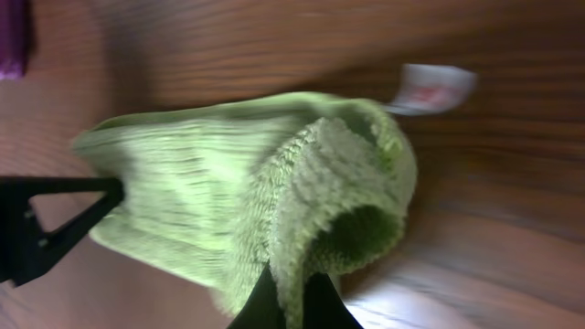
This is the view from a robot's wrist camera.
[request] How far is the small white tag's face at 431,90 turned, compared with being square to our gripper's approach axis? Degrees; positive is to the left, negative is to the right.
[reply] 33
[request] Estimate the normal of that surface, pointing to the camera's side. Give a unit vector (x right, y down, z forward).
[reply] x=-0.53, y=0.10, z=-0.84
